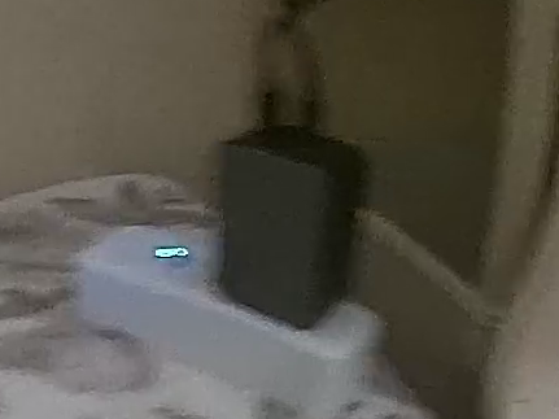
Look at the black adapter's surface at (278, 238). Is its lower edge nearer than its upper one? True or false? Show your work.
Normal (right, down, forward): (-0.39, 0.30, -0.87)
Result: false
